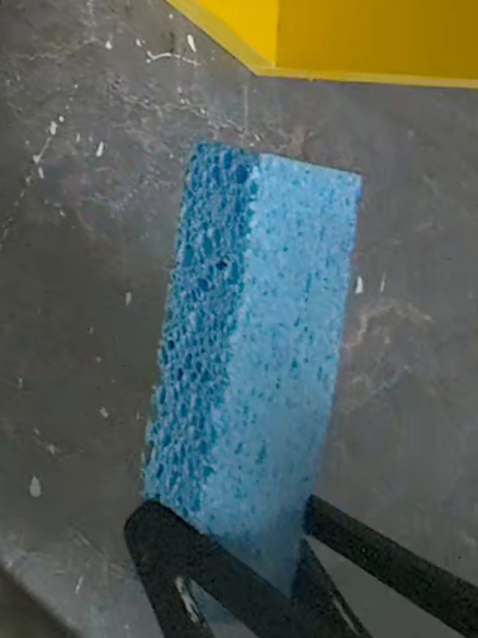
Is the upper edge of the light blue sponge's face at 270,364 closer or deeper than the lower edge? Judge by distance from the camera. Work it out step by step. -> Normal (right, down, forward): (0.88, 0.29, -0.37)
Result: Closer.
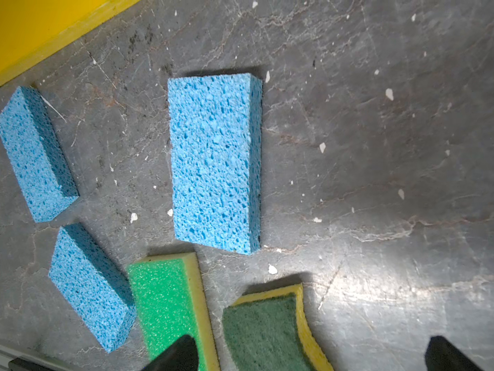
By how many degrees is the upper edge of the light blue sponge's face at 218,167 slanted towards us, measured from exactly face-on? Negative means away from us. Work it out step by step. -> Normal (right, down, forward): (-0.58, 0.07, -0.81)
Result: 1
